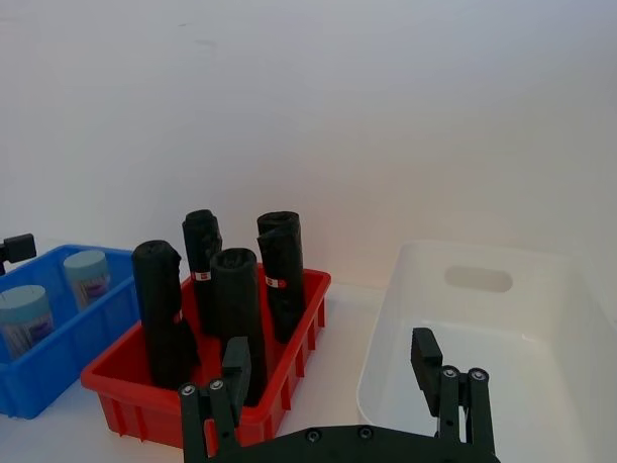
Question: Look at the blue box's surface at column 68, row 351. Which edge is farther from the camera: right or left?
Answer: right

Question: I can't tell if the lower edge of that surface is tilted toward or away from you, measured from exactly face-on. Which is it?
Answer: away

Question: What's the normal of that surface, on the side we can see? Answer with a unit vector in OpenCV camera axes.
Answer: (0.96, 0.17, -0.22)

